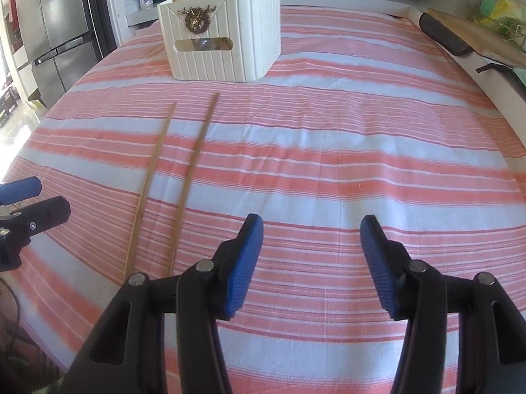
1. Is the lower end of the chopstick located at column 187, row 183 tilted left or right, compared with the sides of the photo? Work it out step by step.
Ends: lower column 169, row 276; upper column 218, row 92
Result: Left.
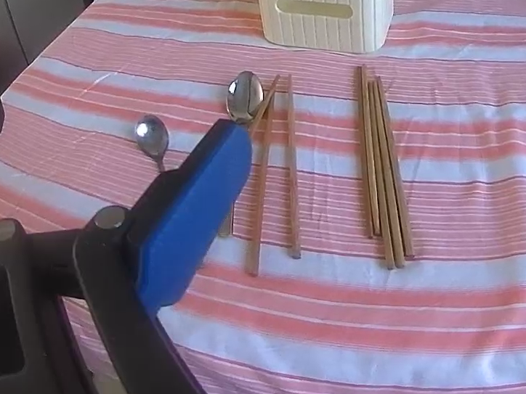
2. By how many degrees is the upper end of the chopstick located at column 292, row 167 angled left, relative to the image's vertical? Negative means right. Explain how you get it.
Ends: upper column 291, row 75; lower column 297, row 258
Result: 2
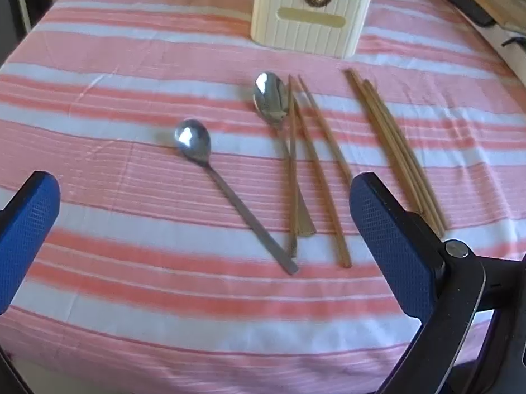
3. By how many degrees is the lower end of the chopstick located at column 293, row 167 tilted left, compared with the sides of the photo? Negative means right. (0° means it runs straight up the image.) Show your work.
Ends: lower column 292, row 258; upper column 289, row 75
Result: -1
